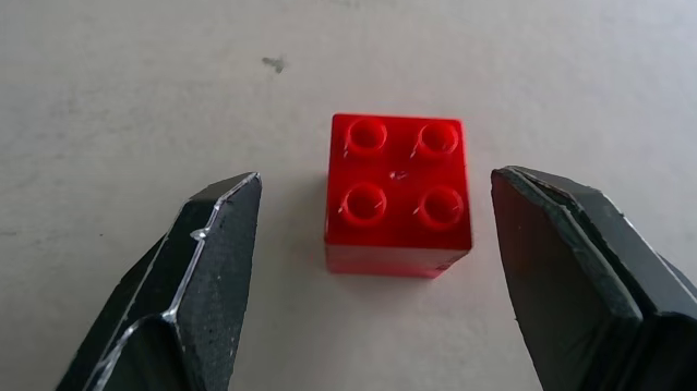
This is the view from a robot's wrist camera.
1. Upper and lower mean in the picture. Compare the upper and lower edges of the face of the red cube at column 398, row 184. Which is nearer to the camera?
lower
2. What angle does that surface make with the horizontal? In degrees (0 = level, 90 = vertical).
1°
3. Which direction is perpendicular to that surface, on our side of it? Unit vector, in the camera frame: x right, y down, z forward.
x=0.04, y=-0.32, z=-0.95
